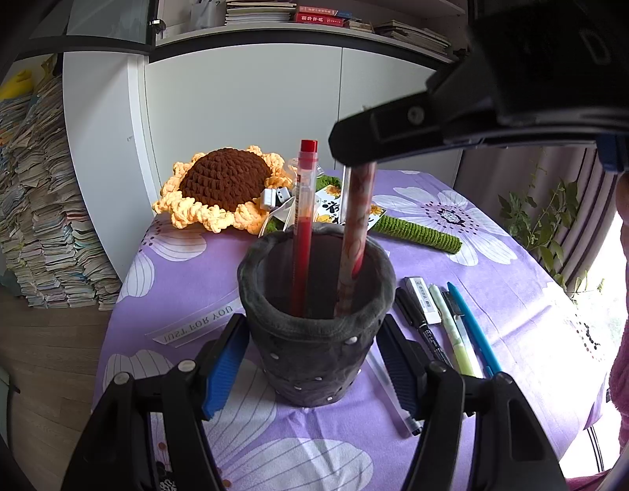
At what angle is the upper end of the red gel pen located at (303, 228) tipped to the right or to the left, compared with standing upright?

3° right.

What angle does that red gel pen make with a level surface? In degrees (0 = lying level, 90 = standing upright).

65°.

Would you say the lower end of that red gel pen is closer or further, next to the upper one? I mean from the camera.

Further.

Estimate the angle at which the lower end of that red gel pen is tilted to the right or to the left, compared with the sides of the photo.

3° left.

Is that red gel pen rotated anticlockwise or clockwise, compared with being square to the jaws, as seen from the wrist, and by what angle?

3° clockwise.

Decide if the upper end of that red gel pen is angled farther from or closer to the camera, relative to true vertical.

Farther.

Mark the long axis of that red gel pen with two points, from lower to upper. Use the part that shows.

(298, 316) and (309, 139)

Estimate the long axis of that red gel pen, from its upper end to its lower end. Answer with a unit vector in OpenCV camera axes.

[-0.07, 0.98, 0.20]

